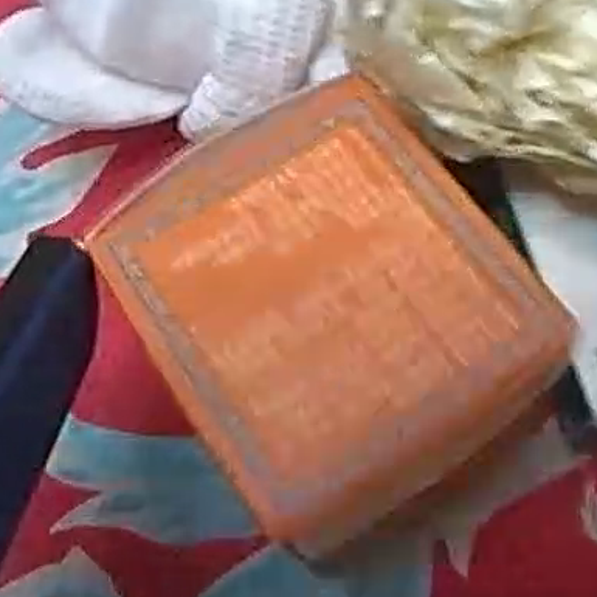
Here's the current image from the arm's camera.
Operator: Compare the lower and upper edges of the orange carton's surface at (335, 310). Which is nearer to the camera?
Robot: Lower
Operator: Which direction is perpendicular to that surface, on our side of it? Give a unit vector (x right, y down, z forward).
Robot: [-0.10, -0.34, -0.94]
